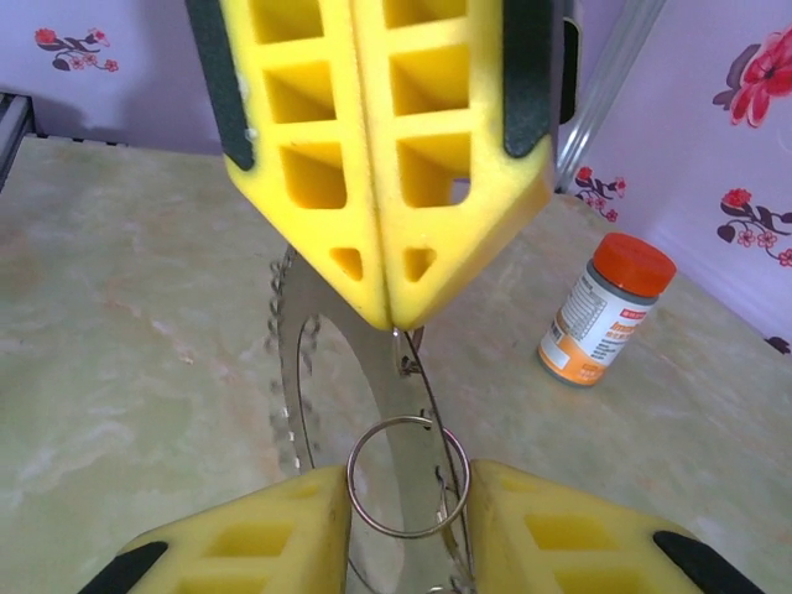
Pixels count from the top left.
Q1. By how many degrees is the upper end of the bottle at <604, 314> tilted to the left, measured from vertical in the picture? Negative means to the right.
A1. -34

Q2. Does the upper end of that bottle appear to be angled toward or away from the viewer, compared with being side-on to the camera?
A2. Toward the viewer.

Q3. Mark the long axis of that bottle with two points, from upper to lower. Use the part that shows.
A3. <651, 245> and <559, 379>

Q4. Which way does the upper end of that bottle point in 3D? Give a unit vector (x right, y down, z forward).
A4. [0.30, -0.79, -0.54]

